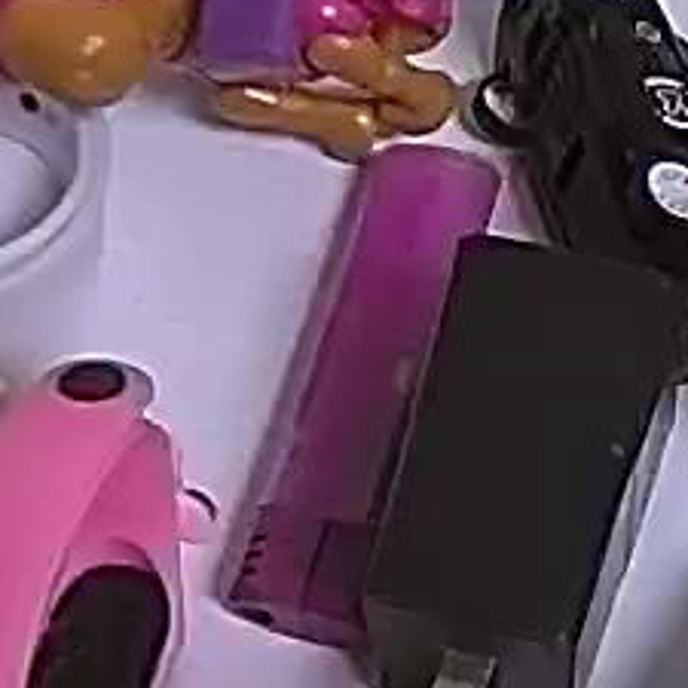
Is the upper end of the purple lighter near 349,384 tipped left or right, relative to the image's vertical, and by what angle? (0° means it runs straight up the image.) 16° right
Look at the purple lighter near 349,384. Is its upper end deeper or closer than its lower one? deeper
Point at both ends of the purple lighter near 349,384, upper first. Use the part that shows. 422,135 and 278,633
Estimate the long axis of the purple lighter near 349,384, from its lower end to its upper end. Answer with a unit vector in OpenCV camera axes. x=0.24, y=-0.82, z=0.52
